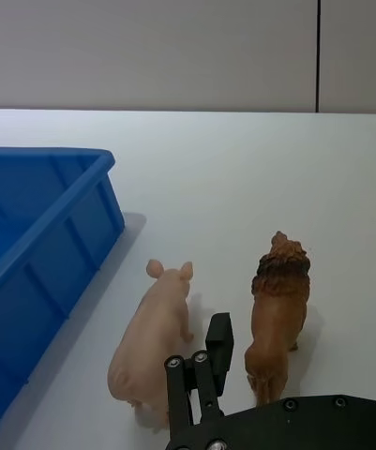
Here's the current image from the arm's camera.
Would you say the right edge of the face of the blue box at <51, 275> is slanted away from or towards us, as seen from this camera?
away
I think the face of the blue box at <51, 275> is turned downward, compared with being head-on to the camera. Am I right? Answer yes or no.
yes
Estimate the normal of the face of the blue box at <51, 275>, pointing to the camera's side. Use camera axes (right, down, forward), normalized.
(0.96, 0.09, -0.27)
